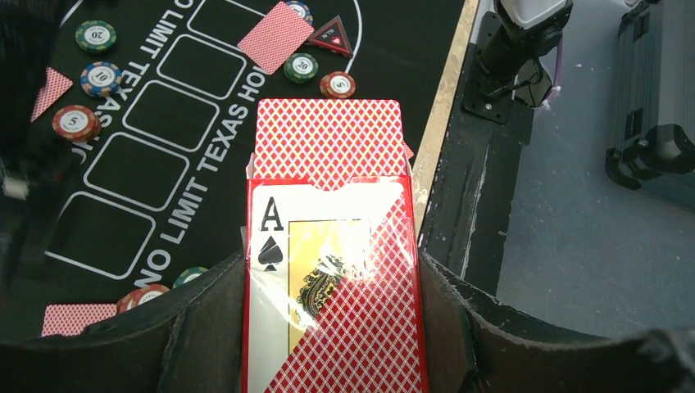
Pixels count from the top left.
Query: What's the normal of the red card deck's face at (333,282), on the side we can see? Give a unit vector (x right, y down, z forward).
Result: (0.04, -0.30, -0.95)
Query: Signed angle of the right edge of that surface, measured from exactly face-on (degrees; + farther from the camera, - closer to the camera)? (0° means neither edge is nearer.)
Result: 0
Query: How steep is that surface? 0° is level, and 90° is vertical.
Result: 8°
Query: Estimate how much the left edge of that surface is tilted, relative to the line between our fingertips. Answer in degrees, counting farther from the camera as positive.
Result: -2
